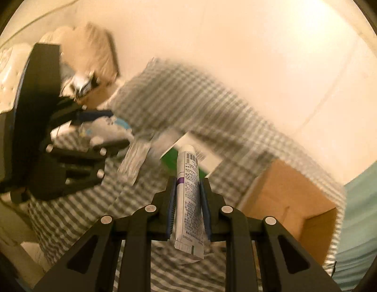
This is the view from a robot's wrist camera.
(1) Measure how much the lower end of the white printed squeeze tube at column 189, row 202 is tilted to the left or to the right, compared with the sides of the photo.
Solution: 2° right
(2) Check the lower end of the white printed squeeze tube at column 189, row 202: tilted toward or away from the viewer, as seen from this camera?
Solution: Toward
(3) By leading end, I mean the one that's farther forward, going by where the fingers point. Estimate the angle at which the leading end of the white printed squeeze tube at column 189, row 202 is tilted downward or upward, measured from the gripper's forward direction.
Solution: 23° up
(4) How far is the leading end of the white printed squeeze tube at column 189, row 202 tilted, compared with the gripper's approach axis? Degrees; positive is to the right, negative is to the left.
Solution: -2
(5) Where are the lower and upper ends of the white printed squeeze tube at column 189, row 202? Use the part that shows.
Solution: column 191, row 259 and column 186, row 145
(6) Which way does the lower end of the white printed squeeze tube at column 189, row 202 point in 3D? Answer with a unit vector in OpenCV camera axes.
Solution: x=0.03, y=0.63, z=-0.77
